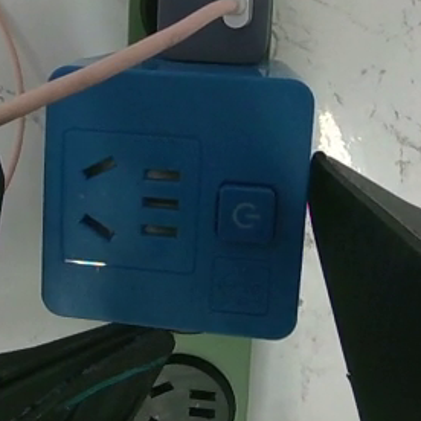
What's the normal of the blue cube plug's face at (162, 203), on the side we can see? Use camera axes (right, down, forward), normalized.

(-0.05, 0.30, -0.95)

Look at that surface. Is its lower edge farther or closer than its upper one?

Farther.

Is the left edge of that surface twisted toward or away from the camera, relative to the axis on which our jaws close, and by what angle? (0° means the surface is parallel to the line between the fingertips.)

8° away from the camera.

